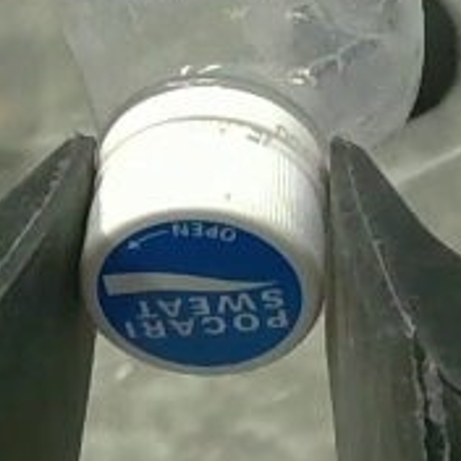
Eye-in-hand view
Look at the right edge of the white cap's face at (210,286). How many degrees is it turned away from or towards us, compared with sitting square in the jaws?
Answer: towards by 1°
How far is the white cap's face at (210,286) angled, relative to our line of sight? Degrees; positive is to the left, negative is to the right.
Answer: 4
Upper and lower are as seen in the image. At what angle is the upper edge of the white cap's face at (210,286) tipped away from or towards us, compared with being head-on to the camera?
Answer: towards by 41°
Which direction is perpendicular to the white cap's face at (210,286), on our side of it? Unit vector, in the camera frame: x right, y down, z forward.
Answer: [-0.04, 0.61, -0.79]
